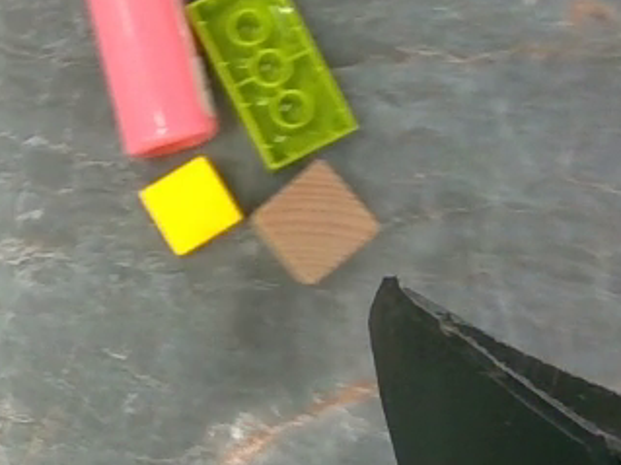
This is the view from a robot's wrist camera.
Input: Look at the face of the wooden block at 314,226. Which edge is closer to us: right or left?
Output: Left.
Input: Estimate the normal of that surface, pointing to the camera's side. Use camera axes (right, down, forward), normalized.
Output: x=0.15, y=-0.03, z=-0.99
